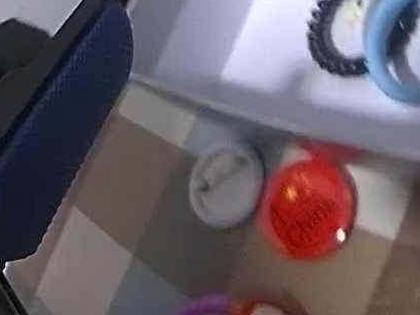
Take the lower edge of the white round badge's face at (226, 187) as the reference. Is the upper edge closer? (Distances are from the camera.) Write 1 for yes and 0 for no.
0
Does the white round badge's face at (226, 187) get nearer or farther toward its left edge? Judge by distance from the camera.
farther
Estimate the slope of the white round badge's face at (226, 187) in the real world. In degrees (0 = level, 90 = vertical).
1°
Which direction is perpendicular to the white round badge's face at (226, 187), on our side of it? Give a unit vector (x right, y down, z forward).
(-0.70, -0.28, -0.66)
